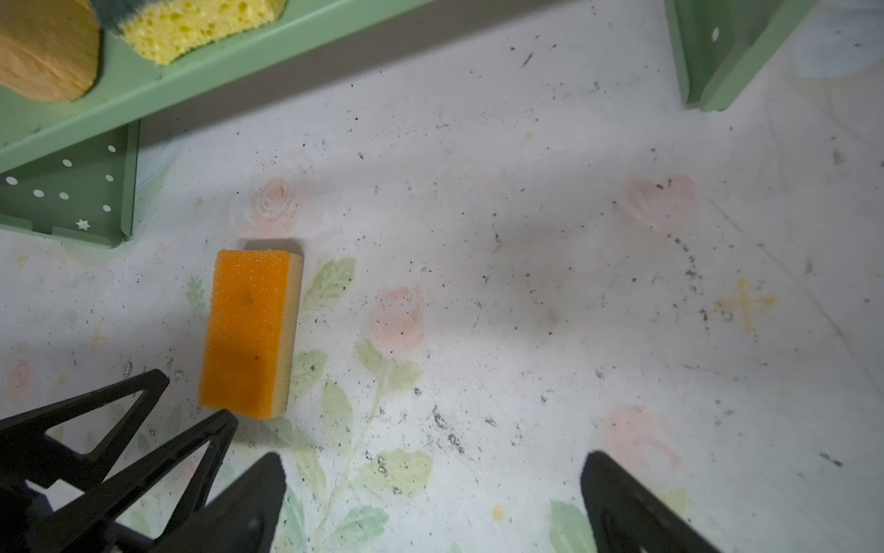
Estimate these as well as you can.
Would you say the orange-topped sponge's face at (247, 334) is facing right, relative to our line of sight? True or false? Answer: False.
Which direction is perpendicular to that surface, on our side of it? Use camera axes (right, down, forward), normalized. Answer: (-0.26, -0.15, -0.95)
